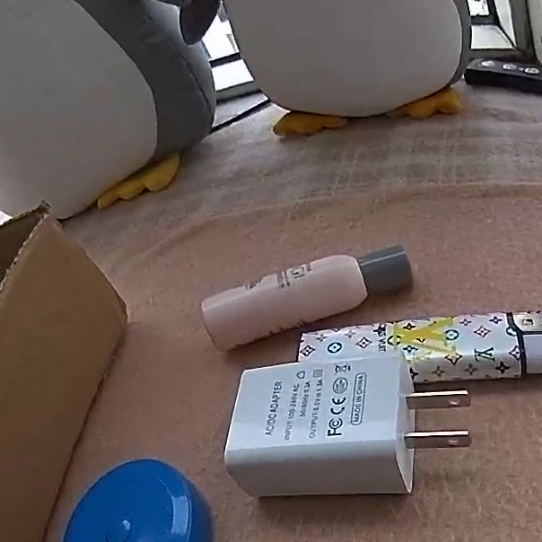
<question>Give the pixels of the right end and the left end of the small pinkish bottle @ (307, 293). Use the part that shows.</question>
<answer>(410, 263) and (206, 329)</answer>
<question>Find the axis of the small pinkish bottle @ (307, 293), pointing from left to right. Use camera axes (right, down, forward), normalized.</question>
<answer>[0.94, -0.33, -0.05]</answer>
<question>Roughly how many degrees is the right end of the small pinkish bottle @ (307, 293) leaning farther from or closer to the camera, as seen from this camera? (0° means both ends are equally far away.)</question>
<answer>0°.</answer>
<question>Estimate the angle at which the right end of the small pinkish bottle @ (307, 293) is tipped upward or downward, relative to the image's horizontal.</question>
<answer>Up by 18°.</answer>
